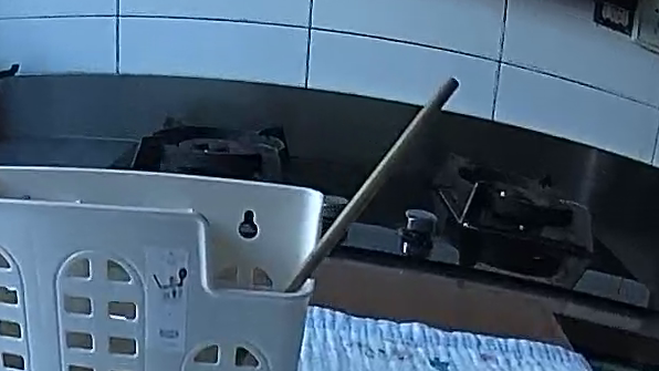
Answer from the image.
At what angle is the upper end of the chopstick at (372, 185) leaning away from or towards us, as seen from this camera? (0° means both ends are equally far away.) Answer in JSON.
{"direction": "away", "degrees": 6}
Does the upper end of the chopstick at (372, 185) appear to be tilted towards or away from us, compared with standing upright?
away
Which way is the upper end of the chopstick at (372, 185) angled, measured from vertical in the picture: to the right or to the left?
right
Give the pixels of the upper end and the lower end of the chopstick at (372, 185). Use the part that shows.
(454, 78) and (288, 292)
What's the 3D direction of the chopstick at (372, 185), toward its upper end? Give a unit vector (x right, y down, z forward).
x=0.61, y=-0.79, z=0.05
